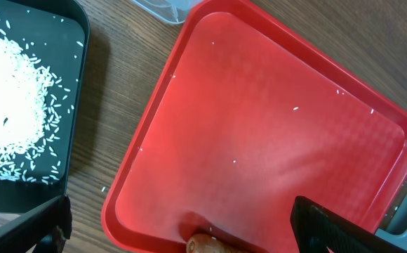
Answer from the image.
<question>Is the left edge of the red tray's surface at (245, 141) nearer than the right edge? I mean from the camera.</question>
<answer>yes</answer>
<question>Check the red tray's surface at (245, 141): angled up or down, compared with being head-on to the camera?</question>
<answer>down</answer>
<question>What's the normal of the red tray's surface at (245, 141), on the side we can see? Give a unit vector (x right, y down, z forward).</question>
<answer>x=0.33, y=0.21, z=-0.92</answer>
